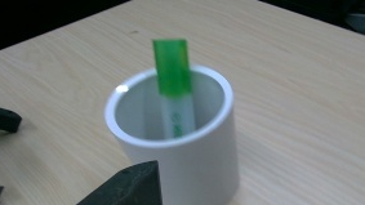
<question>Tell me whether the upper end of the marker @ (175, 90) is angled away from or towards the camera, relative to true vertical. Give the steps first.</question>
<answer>Ends: upper (171, 38); lower (179, 138)
Axis, lower to upper (right, down, forward): x=-0.05, y=-0.91, z=-0.41
Up: x=-0.19, y=-0.77, z=-0.61
Result: away from the camera</answer>
